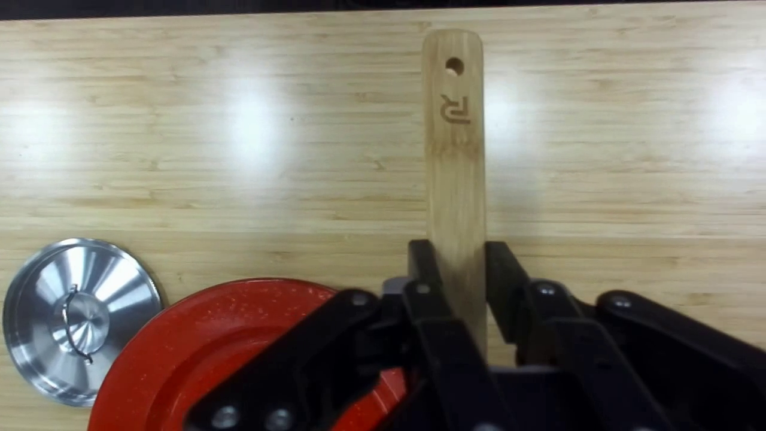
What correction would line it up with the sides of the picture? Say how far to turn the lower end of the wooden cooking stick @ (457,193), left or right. Turn it left by 3 degrees
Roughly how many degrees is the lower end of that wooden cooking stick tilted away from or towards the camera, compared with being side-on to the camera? Away from the camera by 1 degree
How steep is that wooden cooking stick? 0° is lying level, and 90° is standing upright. 1 degree
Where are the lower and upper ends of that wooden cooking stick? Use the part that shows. (465,352) and (449,29)
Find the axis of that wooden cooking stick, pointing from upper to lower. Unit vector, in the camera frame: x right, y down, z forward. (0.06, 1.00, 0.05)
